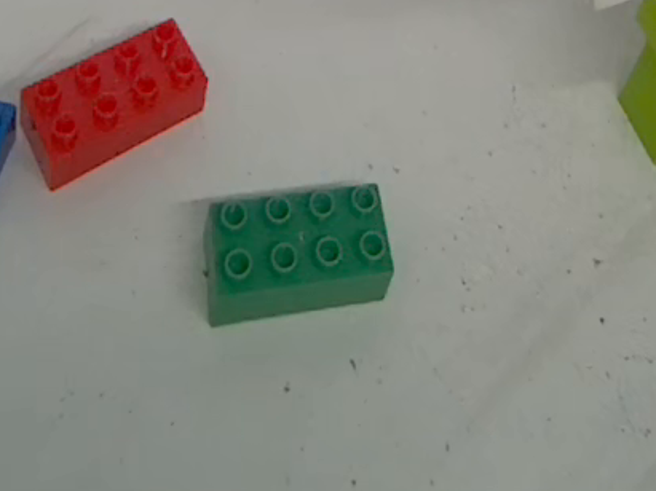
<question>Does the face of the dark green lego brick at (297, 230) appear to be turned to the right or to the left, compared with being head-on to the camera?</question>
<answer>To the right</answer>
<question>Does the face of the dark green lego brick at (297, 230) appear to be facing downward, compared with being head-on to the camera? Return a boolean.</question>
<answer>False</answer>
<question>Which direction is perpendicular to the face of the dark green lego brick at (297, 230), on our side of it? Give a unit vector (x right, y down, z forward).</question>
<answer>(0.18, -0.41, -0.90)</answer>
